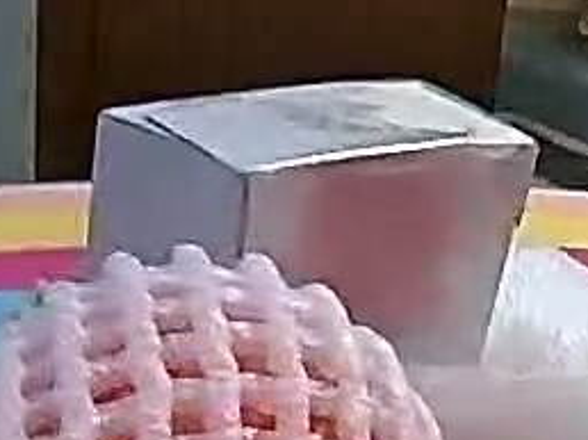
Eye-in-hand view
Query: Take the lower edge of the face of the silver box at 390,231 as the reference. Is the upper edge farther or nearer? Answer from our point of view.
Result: nearer
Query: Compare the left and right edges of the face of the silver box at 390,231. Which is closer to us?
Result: the left edge
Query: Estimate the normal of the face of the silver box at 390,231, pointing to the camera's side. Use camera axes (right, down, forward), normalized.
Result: (0.68, 0.24, -0.69)
